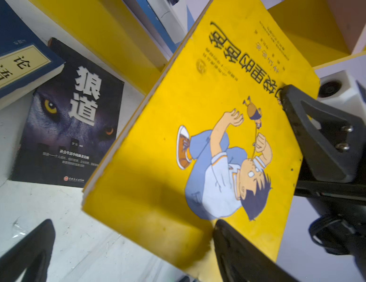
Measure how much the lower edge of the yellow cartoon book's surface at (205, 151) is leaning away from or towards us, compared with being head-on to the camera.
Towards by 4°
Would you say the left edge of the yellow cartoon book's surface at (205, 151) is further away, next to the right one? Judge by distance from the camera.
No
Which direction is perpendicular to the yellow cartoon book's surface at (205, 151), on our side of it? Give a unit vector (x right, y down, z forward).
(0.62, -0.10, -0.78)
